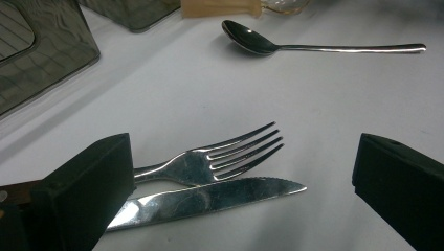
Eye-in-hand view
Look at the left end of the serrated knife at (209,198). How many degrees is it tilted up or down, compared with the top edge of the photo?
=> 11° down.
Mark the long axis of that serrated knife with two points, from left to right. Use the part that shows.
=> (106,217) and (304,180)
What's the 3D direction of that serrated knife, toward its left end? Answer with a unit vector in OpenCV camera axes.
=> [-0.98, 0.13, -0.17]
